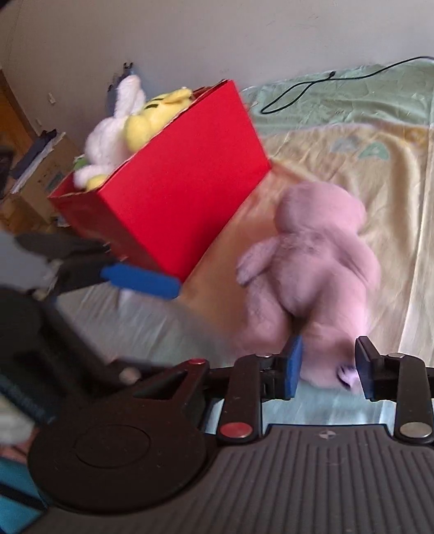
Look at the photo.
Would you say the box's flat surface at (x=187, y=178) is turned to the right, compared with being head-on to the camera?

yes

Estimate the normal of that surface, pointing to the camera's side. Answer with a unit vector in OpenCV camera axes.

[0.66, 0.17, -0.73]

